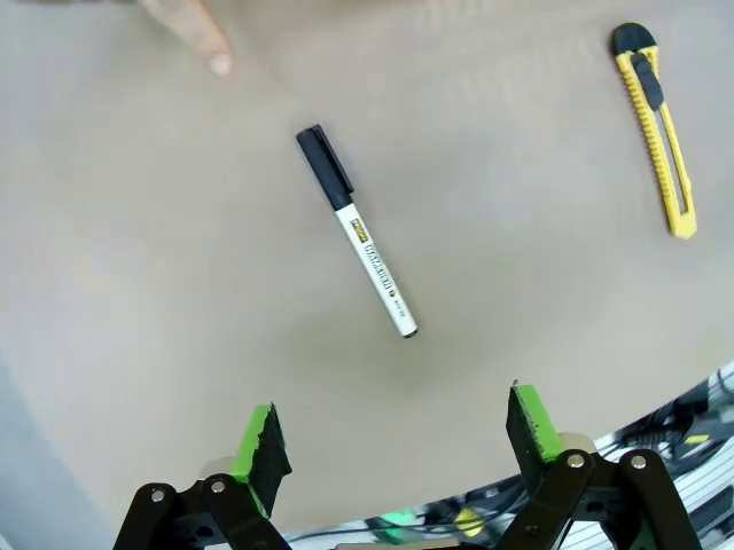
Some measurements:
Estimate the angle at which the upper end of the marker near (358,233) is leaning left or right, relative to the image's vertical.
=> 27 degrees left
